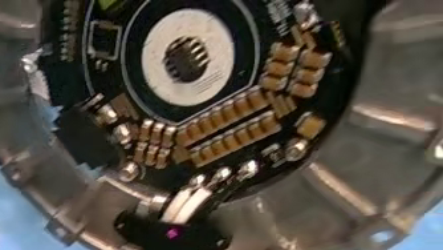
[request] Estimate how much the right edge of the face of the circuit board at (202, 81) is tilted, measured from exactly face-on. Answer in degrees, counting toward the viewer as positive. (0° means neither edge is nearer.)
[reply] 12
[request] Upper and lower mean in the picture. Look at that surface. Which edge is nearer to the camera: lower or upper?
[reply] Upper
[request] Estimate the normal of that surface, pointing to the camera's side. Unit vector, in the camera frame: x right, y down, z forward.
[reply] x=-0.17, y=0.37, z=-0.91
